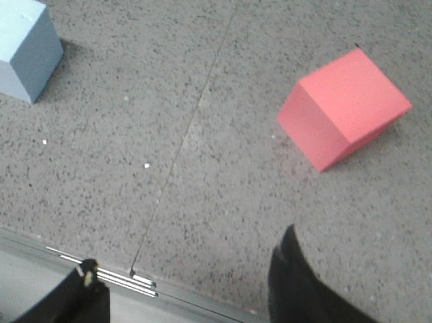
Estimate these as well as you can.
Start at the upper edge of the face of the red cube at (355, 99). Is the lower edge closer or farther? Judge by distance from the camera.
closer
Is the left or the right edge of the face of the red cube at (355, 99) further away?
the right edge
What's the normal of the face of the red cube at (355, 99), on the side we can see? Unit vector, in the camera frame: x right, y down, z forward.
[0.13, -0.37, -0.92]
